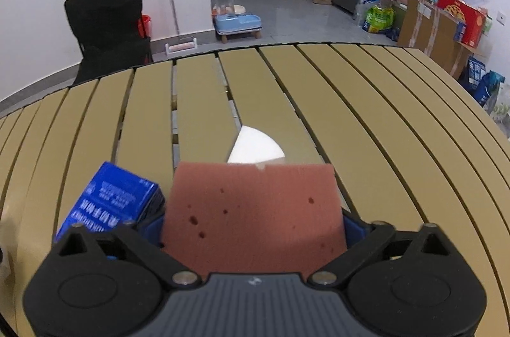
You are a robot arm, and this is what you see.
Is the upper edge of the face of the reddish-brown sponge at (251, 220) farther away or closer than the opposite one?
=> farther away
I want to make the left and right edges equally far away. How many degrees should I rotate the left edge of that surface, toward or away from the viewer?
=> turn it away from the viewer by 1 degree
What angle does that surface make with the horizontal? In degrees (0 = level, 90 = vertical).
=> 5 degrees
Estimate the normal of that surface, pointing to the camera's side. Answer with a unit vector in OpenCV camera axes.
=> [0.02, -0.51, -0.86]
